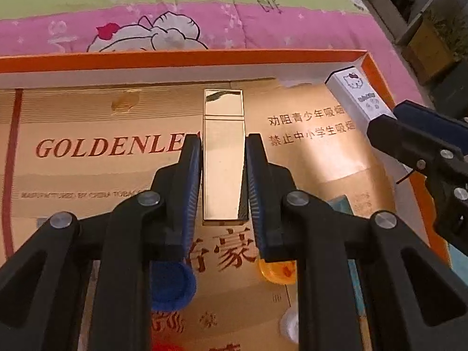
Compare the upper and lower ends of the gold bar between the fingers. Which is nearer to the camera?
The lower end.

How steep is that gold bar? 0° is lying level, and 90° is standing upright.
7 degrees.

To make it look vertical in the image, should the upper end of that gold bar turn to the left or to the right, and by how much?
Turn it to the right by 1 degree.

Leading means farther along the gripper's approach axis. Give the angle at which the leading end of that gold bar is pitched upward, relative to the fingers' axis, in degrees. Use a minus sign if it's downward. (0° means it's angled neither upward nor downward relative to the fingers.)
44

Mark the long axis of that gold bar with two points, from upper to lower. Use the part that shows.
(222,89) and (225,225)

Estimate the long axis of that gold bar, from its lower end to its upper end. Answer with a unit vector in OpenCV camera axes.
x=-0.03, y=-0.99, z=0.17

